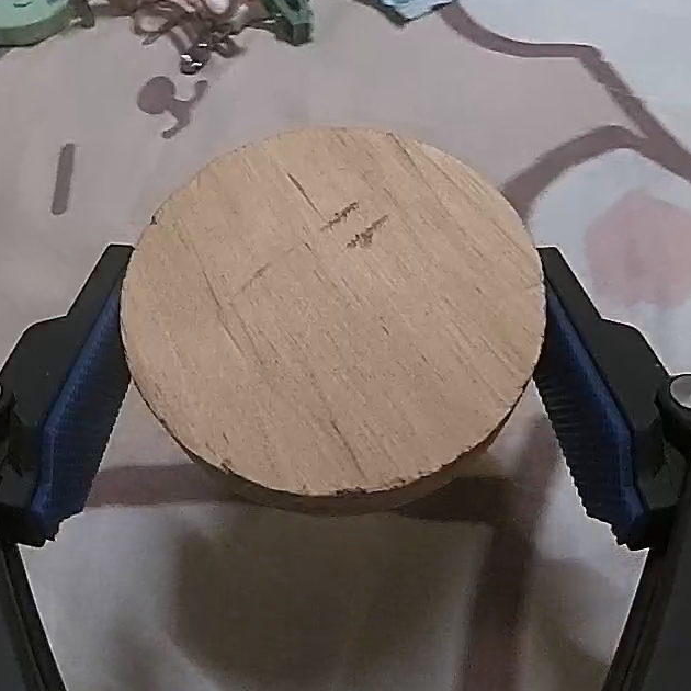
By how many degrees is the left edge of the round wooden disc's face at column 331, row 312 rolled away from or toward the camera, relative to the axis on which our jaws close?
away from the camera by 4 degrees

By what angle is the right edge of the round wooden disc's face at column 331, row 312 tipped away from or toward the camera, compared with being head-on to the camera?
toward the camera by 4 degrees

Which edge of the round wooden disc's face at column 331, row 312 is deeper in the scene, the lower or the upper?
the upper edge

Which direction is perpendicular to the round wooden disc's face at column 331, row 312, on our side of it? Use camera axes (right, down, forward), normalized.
x=-0.05, y=-0.39, z=-0.92

